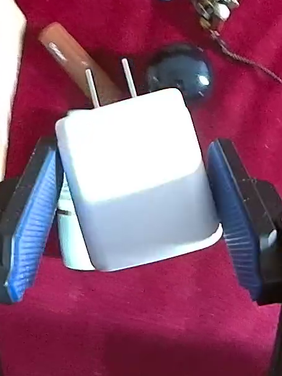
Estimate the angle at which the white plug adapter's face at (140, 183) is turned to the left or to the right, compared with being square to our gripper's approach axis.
2 deg left.
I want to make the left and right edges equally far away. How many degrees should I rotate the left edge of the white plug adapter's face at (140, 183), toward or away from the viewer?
Turn it 1 deg toward the viewer.
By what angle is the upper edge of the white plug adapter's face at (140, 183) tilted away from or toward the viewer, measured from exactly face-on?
0 deg.
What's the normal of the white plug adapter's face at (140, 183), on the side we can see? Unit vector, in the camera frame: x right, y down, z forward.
x=-0.01, y=0.01, z=-1.00
